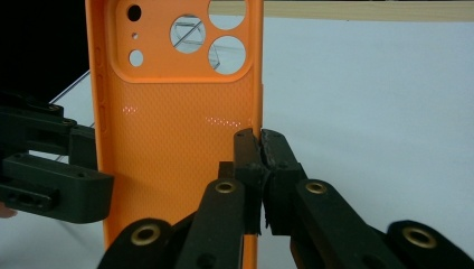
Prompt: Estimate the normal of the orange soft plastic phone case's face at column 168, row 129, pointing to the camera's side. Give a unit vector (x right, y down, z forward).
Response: (-0.11, 0.13, -0.99)

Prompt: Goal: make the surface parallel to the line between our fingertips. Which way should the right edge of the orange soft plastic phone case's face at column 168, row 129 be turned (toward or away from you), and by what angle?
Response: turn it away from me by 7 degrees

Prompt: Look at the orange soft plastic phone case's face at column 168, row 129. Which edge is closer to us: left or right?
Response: right

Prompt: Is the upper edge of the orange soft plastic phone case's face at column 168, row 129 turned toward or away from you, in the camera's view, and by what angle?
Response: toward by 7 degrees

